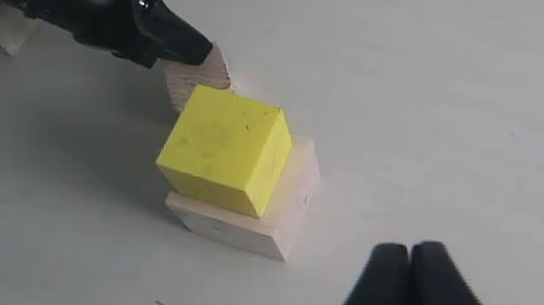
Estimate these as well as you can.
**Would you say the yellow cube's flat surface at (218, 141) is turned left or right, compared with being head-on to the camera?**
Left

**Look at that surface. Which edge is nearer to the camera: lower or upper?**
Lower

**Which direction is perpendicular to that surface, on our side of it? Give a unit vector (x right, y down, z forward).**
(-0.15, -0.38, -0.91)

